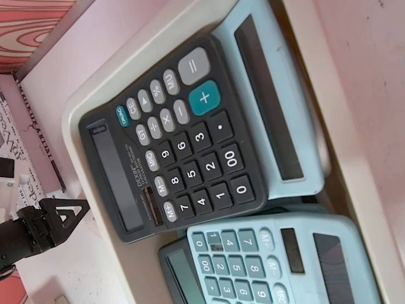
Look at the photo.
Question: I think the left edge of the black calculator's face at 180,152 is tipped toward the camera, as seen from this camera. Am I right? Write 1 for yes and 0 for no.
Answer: 0

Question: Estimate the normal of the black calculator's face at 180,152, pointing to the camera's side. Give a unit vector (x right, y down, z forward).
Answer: (-0.40, 0.12, -0.91)

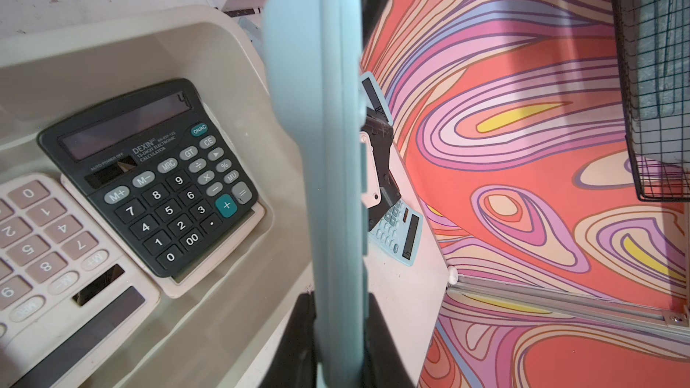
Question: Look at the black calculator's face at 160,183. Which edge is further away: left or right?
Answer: Right.

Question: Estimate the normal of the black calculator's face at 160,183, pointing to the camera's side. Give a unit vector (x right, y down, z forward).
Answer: (0.74, 0.00, -0.67)

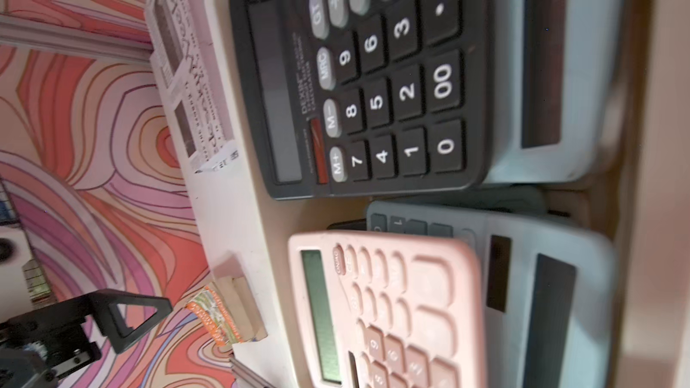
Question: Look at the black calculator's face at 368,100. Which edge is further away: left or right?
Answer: Left.

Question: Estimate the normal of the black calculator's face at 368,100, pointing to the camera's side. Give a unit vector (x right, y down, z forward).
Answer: (-0.72, 0.13, -0.68)

